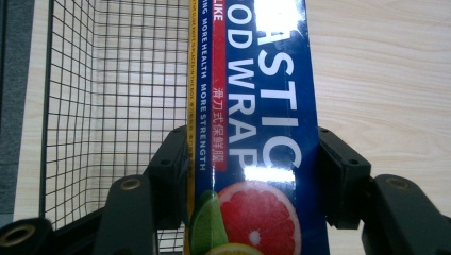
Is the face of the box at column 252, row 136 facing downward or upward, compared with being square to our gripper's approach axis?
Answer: Upward.
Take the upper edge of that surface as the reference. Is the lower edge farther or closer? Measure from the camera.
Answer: Closer.
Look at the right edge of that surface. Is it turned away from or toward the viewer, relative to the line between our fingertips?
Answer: Away from the viewer.
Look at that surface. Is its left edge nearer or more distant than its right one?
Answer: Nearer.
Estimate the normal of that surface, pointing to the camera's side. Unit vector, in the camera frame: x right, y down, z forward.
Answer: (0.15, -0.25, -0.96)
